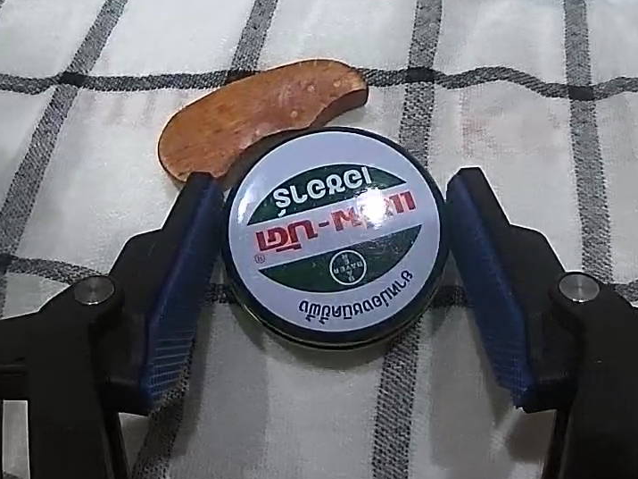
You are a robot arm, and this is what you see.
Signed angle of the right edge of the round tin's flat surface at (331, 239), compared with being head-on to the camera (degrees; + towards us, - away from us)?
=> 0
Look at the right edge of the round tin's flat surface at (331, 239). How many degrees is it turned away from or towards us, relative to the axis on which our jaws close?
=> 0 degrees.
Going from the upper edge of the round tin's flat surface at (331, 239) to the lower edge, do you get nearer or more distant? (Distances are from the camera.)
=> Nearer.
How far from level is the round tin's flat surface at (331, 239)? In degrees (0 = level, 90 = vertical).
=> 0 degrees.
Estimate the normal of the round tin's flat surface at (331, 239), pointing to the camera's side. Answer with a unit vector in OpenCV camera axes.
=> x=-0.02, y=-0.28, z=-0.96
